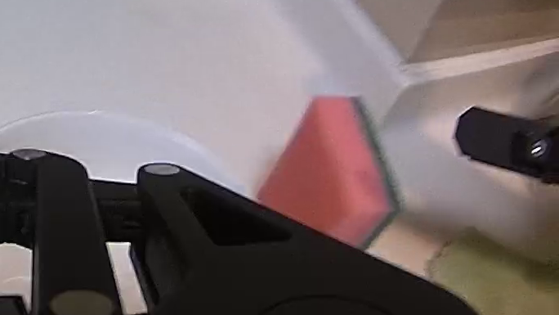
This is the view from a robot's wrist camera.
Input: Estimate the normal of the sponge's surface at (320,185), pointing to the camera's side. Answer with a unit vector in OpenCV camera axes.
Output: (-0.80, 0.05, -0.60)
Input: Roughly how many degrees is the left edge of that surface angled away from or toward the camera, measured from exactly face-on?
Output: 49 degrees away from the camera
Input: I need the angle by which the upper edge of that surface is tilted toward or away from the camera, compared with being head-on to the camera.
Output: 6 degrees toward the camera
